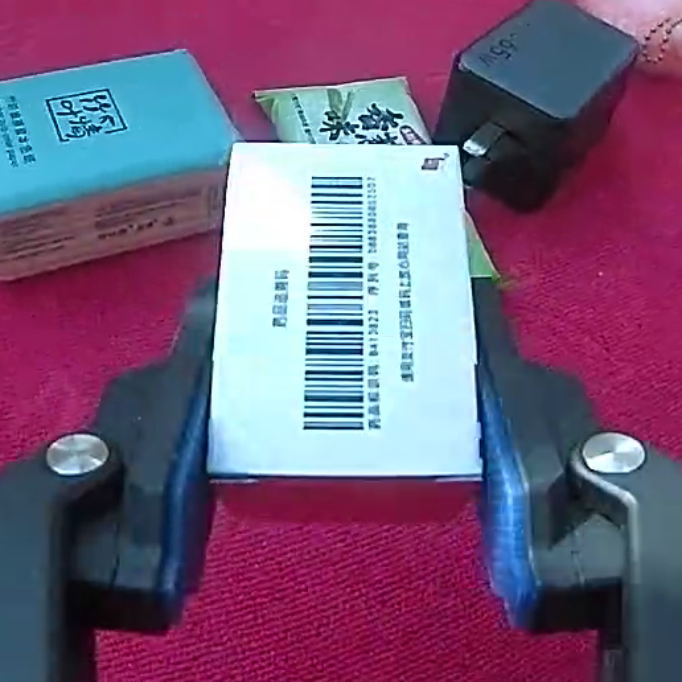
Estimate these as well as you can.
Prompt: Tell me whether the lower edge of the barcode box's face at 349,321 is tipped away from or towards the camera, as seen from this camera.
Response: towards

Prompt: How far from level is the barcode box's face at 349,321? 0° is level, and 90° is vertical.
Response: 16°

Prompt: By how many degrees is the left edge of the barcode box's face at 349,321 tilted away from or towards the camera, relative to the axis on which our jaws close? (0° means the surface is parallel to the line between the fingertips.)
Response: towards by 2°

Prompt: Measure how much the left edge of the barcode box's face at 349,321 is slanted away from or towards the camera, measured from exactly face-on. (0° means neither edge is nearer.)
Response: towards by 3°

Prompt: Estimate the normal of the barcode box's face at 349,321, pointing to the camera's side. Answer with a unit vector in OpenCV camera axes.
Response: x=0.04, y=-0.33, z=-0.94

